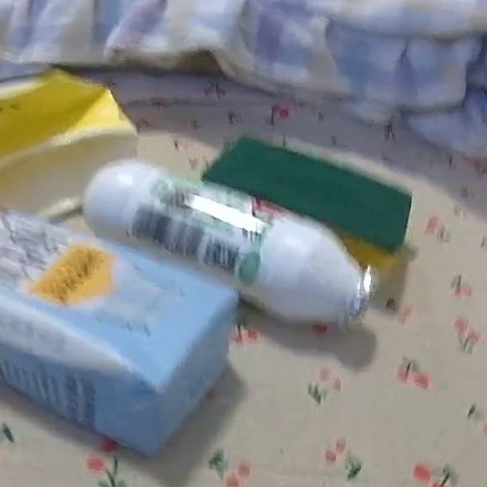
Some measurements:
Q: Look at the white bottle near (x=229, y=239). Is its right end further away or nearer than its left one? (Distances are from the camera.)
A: Nearer
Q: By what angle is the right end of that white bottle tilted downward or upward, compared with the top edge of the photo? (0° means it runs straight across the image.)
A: 26 deg down
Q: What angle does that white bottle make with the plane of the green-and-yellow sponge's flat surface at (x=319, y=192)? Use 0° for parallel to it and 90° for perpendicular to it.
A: 4 deg
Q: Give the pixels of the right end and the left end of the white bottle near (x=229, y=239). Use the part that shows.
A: (x=363, y=313) and (x=89, y=180)
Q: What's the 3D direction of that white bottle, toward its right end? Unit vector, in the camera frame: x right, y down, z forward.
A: (0.86, 0.45, -0.25)
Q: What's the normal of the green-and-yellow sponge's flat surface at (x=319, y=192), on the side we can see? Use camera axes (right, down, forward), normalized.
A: (0.16, -0.79, -0.59)
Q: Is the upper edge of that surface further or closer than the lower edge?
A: Further
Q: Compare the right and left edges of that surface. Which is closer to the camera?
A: Left
